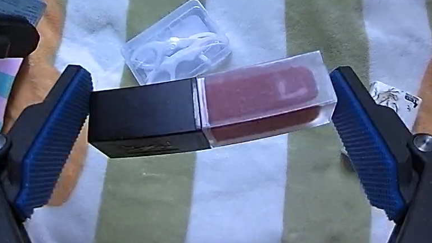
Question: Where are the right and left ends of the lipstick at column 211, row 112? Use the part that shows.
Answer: column 333, row 85 and column 86, row 127

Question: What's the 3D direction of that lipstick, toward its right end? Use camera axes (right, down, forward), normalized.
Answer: (0.98, -0.17, -0.09)

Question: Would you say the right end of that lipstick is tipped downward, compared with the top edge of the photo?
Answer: No.

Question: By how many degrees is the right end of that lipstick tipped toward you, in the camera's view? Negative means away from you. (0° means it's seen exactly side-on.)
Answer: 7

